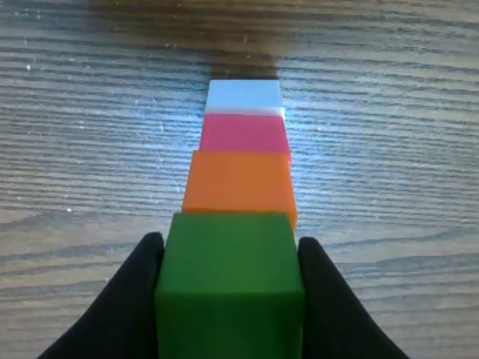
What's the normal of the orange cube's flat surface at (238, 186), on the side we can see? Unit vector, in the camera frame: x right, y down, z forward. (0.02, -0.82, -0.58)
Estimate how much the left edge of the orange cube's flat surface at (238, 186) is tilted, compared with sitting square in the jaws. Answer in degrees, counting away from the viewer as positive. 1
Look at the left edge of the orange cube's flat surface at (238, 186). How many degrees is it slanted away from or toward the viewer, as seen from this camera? toward the viewer by 1°
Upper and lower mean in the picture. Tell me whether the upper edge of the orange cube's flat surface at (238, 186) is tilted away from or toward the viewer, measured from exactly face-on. away from the viewer
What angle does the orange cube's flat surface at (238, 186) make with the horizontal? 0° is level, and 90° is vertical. 87°
